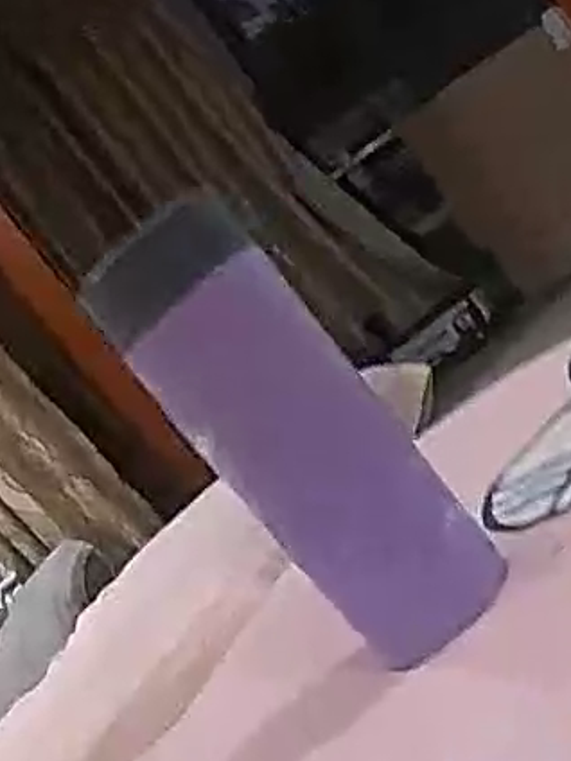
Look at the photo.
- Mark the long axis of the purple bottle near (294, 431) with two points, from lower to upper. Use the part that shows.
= (463, 629) and (134, 232)
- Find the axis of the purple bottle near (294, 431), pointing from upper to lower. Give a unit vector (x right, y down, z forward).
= x=0.64, y=0.76, z=0.06
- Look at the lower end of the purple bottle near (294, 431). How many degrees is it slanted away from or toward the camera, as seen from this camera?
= 6 degrees away from the camera
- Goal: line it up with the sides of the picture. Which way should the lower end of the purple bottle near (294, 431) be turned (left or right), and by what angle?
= turn it 40 degrees left
